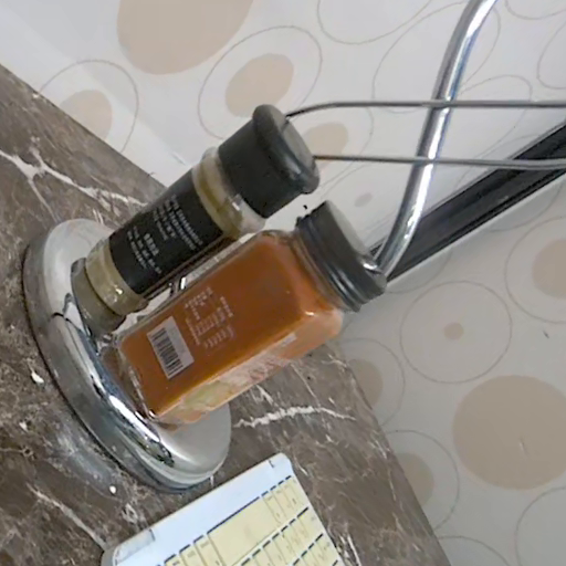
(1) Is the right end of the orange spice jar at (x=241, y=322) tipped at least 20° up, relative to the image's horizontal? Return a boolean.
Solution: true
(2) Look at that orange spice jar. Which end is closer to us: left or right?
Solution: the right end
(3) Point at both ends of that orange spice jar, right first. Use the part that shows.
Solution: (x=357, y=237) and (x=135, y=401)
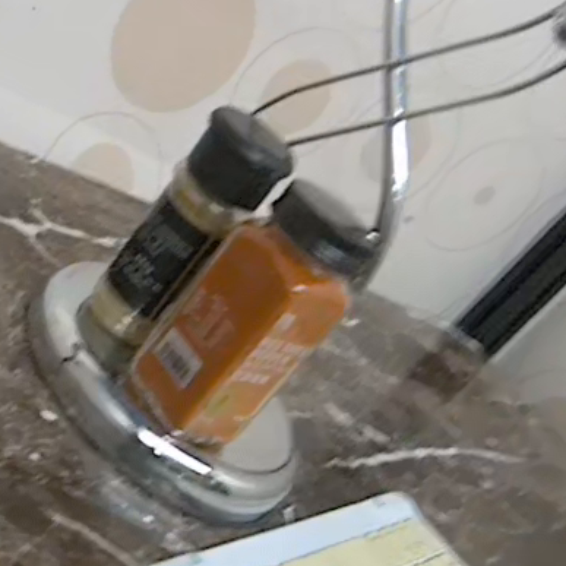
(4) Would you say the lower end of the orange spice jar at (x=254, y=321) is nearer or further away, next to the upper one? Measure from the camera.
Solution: further away
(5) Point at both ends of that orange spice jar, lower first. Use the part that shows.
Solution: (x=163, y=429) and (x=348, y=209)
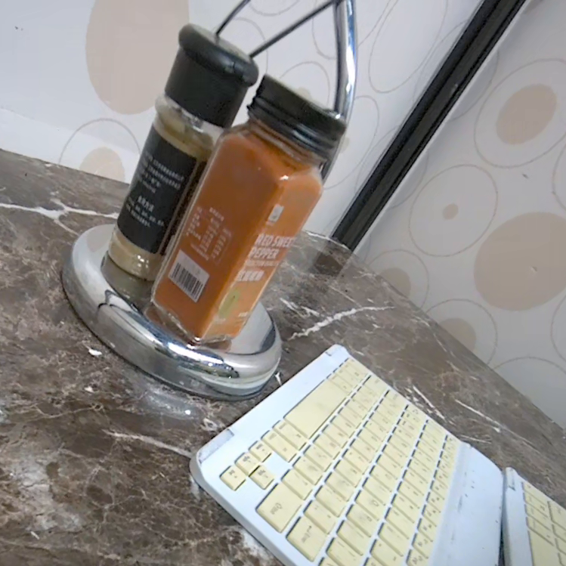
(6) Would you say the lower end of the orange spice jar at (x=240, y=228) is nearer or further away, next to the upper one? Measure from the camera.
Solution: further away
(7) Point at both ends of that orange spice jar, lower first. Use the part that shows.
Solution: (x=181, y=335) and (x=311, y=97)
